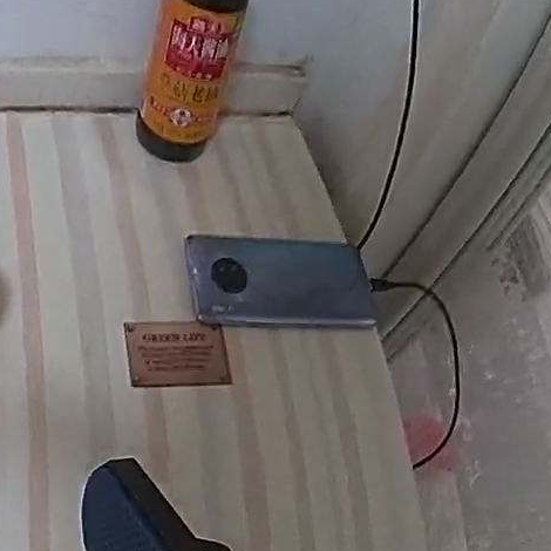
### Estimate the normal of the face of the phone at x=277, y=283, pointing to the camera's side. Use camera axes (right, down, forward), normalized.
[0.39, -0.54, -0.75]

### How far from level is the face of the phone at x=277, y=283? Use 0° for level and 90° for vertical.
1°

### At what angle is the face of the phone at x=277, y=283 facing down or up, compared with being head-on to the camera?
35° up

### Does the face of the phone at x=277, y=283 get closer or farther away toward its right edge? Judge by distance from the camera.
Farther away

